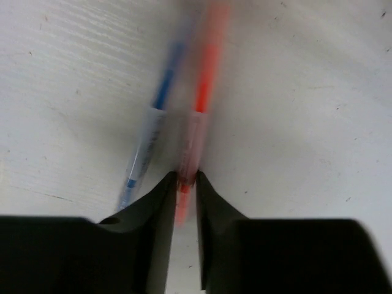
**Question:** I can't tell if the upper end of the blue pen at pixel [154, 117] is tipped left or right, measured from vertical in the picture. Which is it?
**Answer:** Right.

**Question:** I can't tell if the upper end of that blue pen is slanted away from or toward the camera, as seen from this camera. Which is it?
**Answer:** Toward the camera.

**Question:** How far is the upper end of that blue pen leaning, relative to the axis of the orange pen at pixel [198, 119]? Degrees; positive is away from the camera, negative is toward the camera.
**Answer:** -1

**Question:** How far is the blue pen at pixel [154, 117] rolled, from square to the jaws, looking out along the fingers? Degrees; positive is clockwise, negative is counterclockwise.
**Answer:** 22

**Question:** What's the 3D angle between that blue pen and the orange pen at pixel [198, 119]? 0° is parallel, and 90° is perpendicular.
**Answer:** 12°.

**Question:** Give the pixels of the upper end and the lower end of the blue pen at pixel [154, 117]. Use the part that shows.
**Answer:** [188, 18] and [123, 212]

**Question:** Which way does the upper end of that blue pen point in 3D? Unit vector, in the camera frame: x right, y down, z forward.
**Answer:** (0.37, -0.76, -0.53)

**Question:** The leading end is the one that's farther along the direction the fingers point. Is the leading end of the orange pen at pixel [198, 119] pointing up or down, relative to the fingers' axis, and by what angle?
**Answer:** Up by 75°.

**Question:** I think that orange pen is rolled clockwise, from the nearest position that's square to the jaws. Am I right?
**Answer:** Yes.

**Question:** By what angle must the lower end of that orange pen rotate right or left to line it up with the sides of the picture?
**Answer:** Turn it right by 12°.

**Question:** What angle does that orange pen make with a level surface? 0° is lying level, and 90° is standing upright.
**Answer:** 0°.

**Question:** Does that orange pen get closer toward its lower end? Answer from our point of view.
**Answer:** No.

